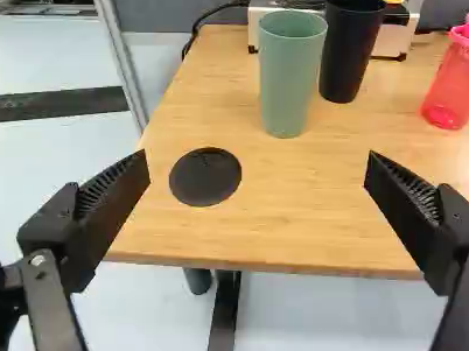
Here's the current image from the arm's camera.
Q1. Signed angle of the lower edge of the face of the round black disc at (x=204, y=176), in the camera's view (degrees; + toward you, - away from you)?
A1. 38

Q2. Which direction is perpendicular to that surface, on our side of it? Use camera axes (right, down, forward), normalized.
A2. x=-0.06, y=-0.61, z=-0.79

